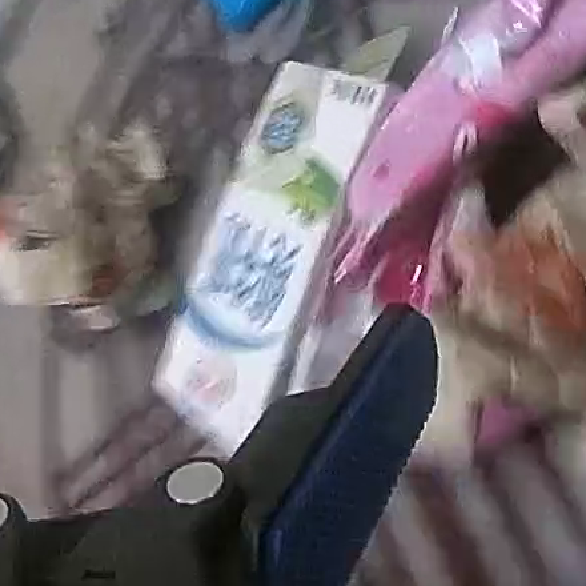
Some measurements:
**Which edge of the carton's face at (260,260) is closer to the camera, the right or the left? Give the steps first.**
Normal (right, down, forward): x=-0.72, y=-0.23, z=-0.65
Result: The right edge

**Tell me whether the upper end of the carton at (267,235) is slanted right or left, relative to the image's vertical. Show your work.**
Ends: upper (348,37); lower (202,437)
Result: Right

